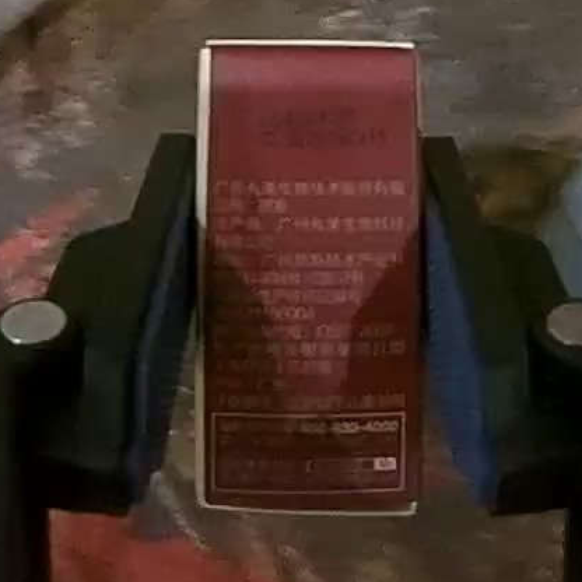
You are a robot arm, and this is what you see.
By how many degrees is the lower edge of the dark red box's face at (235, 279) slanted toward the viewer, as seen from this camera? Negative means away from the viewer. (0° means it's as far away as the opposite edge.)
-2
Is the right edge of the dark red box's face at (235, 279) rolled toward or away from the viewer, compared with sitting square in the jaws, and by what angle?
1° away
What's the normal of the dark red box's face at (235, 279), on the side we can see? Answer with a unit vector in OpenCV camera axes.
x=0.01, y=0.05, z=-1.00
